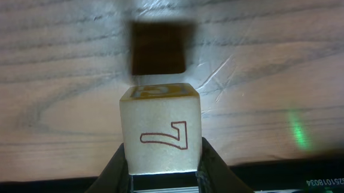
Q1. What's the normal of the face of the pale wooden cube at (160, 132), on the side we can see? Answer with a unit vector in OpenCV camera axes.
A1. x=0.05, y=0.20, z=-0.98

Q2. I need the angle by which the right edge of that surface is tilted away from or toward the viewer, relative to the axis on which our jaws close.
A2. 1° toward the viewer

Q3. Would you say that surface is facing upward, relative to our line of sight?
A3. no

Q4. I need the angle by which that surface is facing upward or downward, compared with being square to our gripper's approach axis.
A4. 17° upward

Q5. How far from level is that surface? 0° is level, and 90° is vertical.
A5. 45°

